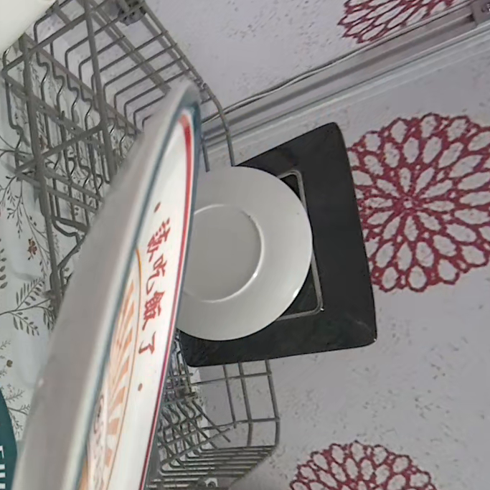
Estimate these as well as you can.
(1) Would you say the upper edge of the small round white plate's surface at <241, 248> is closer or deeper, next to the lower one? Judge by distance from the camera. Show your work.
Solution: Normal (right, down, forward): (-0.08, -0.20, -0.98)
Result: deeper
